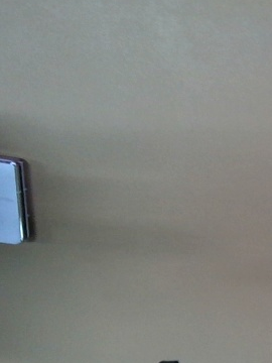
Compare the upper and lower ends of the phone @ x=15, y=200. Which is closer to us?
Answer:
Upper
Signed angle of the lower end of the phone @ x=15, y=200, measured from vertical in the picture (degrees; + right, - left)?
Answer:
3
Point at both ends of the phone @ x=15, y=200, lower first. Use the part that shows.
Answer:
x=17, y=243 and x=12, y=156
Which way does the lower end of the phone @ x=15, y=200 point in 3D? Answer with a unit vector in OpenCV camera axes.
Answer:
[-0.07, 0.97, 0.25]
